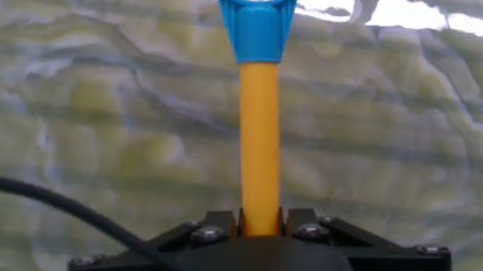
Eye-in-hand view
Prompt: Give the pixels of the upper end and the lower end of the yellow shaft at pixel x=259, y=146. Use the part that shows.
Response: x=258, y=63 and x=261, y=234

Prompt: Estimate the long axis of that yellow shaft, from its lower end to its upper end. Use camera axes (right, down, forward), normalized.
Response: [-0.02, -1.00, -0.03]

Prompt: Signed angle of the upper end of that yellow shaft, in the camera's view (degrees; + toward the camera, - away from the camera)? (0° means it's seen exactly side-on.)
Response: 3

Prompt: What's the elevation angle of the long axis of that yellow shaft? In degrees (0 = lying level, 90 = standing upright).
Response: 15°

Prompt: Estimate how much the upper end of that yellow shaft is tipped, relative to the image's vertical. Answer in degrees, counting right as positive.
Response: -1

